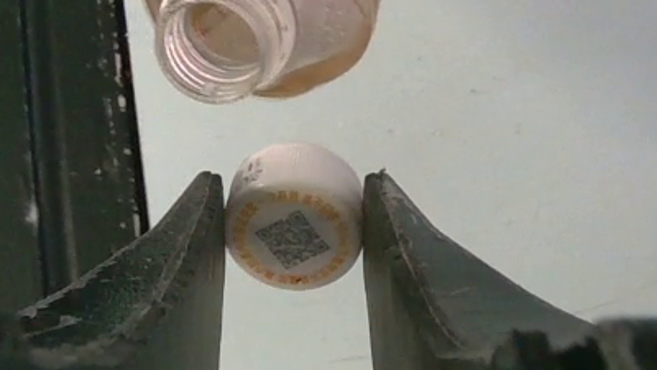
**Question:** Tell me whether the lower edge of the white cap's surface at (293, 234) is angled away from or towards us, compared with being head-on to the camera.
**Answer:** away

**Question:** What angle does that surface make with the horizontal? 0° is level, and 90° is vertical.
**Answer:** 39°

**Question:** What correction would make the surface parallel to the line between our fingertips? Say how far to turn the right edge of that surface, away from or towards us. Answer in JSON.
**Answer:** {"turn": "away", "degrees": 1}

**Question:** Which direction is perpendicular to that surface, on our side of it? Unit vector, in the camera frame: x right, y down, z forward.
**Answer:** (0.02, 0.54, -0.84)

